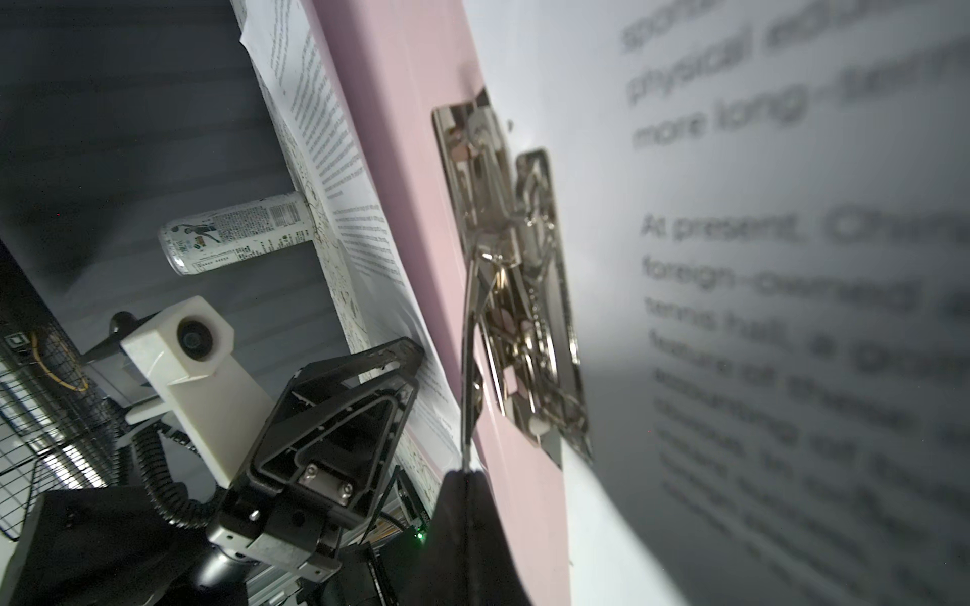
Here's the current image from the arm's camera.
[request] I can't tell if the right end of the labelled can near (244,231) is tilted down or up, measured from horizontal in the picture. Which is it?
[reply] up
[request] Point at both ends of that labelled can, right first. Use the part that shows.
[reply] (310,213) and (165,254)
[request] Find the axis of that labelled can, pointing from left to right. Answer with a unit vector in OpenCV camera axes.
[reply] [0.80, -0.38, 0.47]
